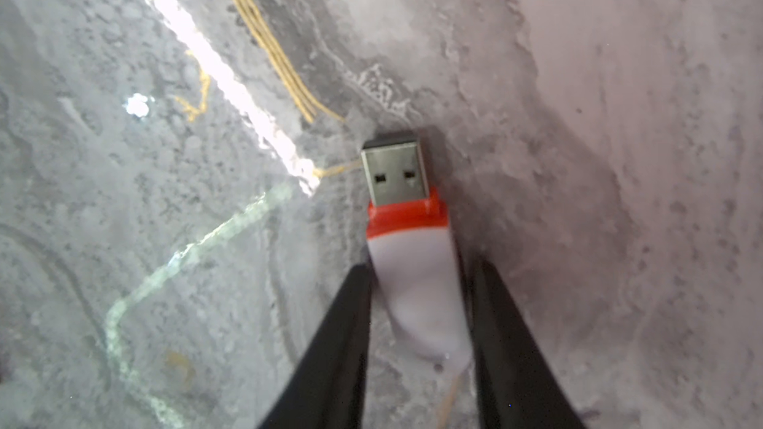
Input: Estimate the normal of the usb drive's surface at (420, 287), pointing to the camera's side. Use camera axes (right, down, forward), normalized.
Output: (-0.09, 0.64, -0.76)
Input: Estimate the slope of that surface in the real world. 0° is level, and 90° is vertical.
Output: 4°
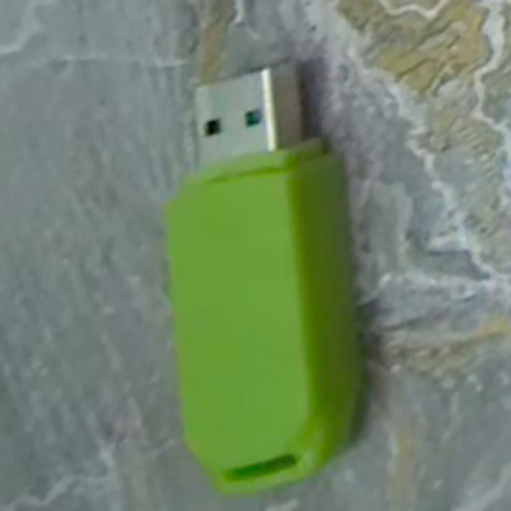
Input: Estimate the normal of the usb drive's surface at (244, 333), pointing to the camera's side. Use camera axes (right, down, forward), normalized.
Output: (-0.68, 0.23, -0.70)
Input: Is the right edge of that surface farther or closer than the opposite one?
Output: closer
